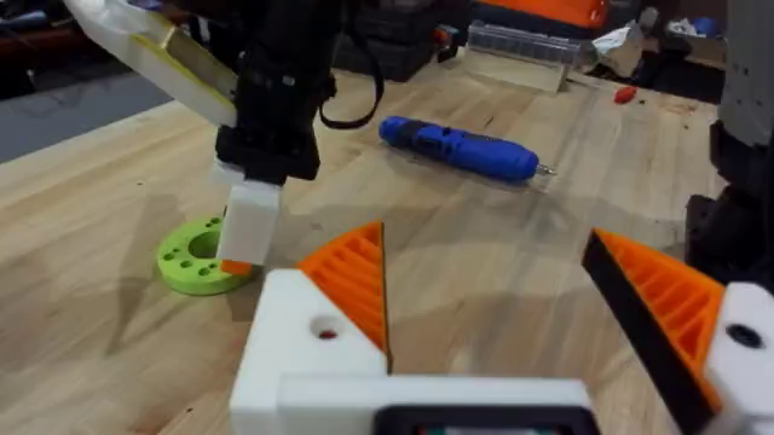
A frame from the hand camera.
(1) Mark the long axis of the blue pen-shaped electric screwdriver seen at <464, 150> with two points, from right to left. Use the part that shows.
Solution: <553, 174> and <380, 126>
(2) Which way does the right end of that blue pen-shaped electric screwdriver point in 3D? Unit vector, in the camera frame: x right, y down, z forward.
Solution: (0.88, 0.32, -0.35)
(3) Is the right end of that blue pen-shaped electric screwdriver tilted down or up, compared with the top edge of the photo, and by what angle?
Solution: Down by 16 degrees.
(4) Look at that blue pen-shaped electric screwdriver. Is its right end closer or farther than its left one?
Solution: Closer.
